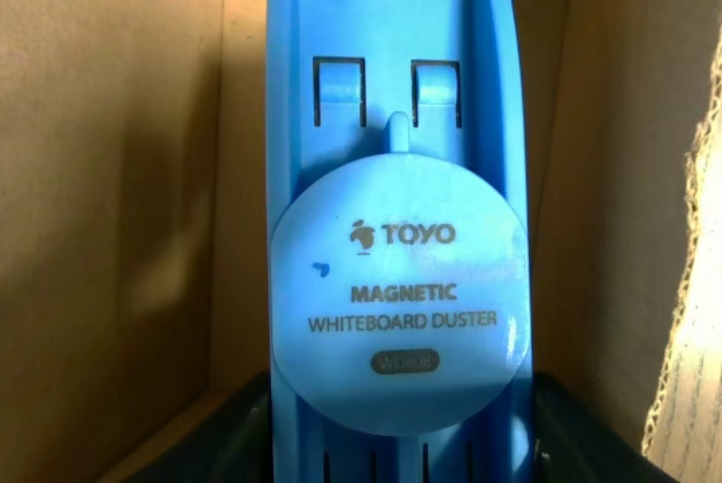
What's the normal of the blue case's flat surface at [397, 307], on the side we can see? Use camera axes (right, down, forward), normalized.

(-0.02, -0.02, -1.00)

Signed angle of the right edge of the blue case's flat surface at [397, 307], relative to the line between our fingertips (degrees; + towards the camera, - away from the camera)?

-4

